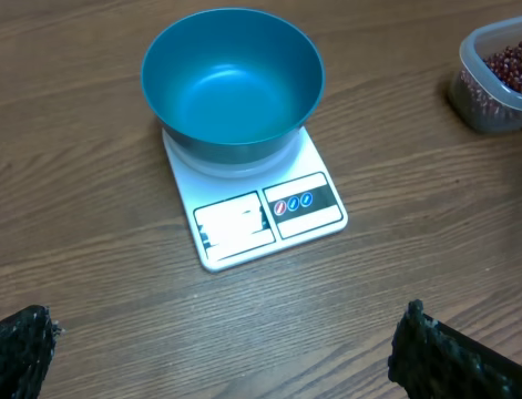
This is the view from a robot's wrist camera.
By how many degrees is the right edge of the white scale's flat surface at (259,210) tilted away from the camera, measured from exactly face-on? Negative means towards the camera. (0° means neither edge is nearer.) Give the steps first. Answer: Normal (right, down, forward): [0.13, -0.35, -0.93]
Result: 8
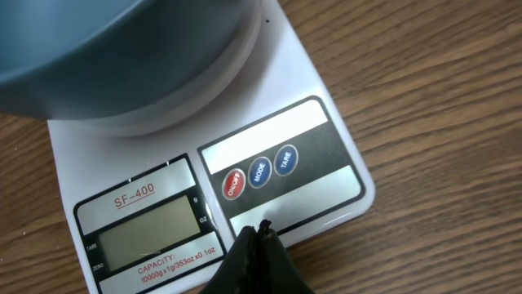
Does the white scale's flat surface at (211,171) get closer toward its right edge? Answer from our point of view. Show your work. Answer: Normal (right, down, forward): [-0.10, -0.16, -0.98]
Result: Yep.
